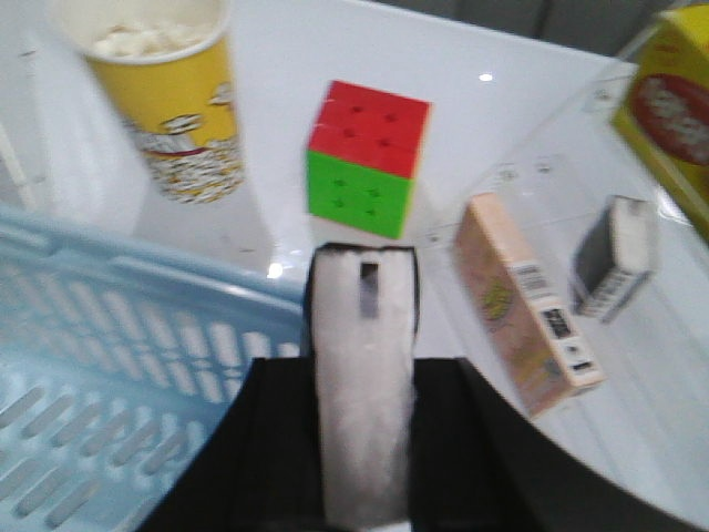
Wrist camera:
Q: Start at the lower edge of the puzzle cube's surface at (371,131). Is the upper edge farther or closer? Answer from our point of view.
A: farther
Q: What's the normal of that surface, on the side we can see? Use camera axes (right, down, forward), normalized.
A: x=0.08, y=-0.50, z=-0.86
